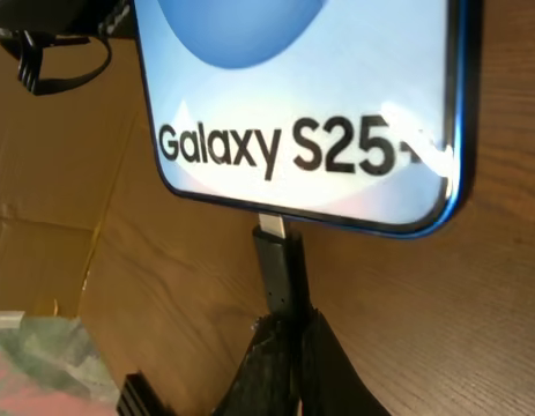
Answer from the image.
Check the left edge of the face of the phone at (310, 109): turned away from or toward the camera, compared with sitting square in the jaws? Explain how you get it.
Normal (right, down, forward): [-0.58, 0.27, -0.76]
Line between the fingertips: [1.00, 0.01, -0.04]
Result: away from the camera
